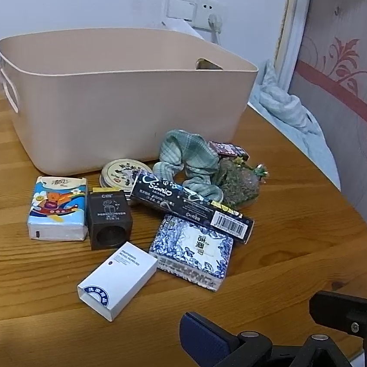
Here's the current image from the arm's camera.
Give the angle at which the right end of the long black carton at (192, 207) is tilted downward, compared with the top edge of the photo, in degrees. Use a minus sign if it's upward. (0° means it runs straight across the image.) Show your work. Ends: right (250, 234); left (133, 182)
Result: 24
